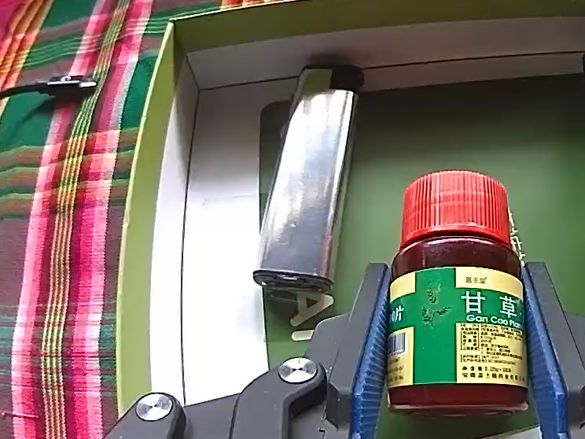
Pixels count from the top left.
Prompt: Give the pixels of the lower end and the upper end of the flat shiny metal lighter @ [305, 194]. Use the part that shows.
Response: [288, 327] and [330, 61]

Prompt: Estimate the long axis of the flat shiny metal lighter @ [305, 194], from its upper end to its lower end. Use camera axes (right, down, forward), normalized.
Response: [-0.15, 0.90, -0.42]

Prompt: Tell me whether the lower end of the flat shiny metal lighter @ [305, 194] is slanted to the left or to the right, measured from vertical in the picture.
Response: To the left

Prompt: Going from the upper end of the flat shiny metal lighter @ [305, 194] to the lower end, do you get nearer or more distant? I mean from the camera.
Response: Nearer

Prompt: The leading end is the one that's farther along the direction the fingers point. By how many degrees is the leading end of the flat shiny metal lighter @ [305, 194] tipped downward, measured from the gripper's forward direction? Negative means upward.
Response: -41

